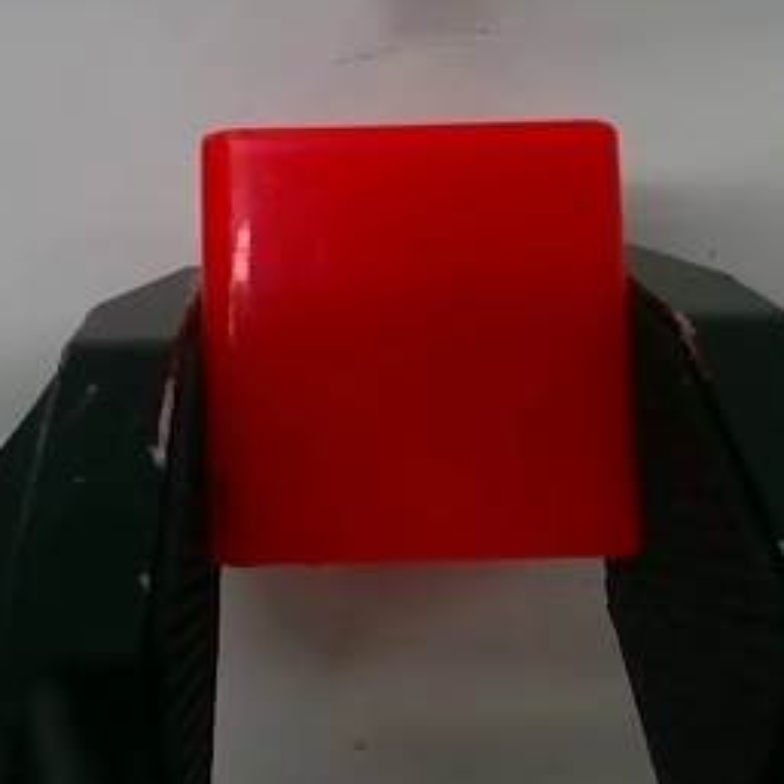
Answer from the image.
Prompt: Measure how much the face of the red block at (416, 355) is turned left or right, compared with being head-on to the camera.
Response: 4 degrees right

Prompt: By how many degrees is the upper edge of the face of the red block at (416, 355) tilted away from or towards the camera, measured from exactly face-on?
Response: 2 degrees away

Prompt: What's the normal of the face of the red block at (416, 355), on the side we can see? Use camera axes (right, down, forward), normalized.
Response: [0.05, -0.01, -1.00]

